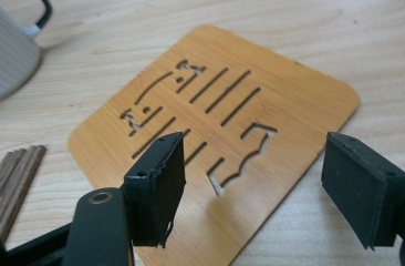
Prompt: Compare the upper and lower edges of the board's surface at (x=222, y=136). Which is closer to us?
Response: lower

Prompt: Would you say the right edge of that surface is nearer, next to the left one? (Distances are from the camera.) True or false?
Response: true

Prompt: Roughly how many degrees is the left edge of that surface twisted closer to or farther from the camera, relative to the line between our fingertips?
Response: 13° farther

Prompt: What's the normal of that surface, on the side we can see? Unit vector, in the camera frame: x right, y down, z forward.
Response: x=-0.33, y=-0.49, z=-0.81

